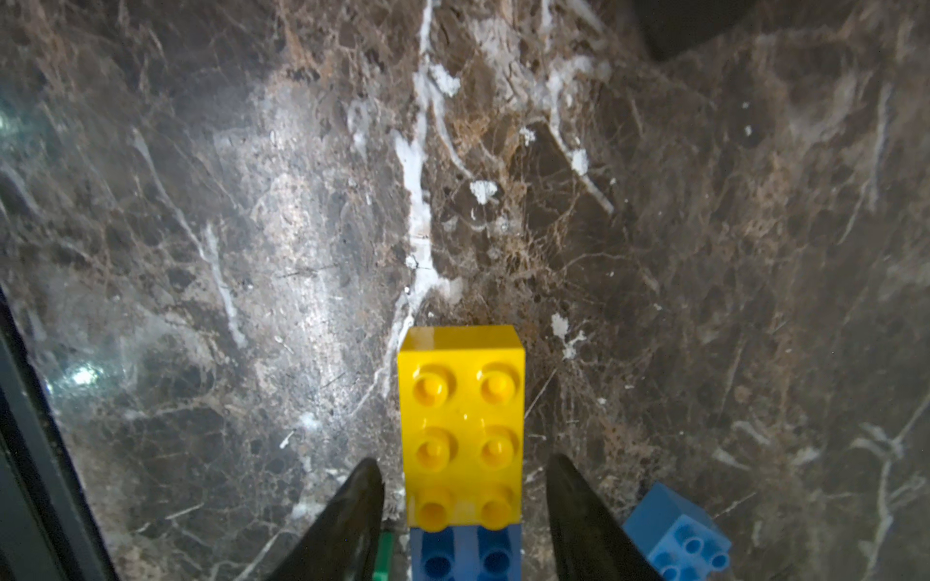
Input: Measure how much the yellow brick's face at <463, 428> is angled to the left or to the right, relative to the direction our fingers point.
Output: 4° right
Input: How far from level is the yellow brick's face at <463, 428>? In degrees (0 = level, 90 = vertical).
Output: 4°
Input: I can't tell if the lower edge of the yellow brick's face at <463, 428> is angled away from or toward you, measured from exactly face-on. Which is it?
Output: Away
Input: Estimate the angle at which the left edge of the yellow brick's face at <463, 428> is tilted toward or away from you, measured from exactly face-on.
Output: 4° toward
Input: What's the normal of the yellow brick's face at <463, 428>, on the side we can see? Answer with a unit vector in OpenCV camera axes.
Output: [0.07, 0.14, -0.99]
